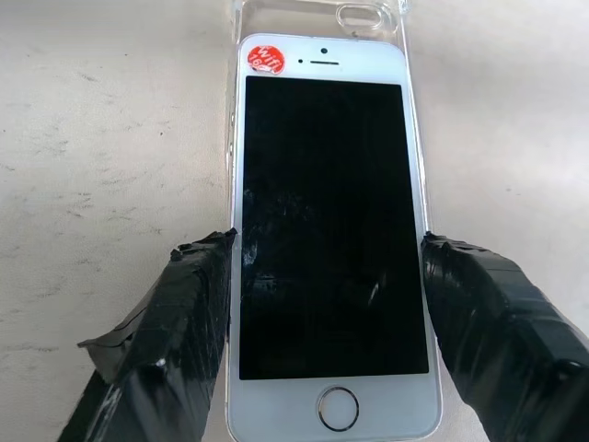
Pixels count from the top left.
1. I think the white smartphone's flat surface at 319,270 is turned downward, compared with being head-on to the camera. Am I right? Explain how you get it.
Normal (right, down, forward): (0.11, -0.28, -0.95)
Result: no
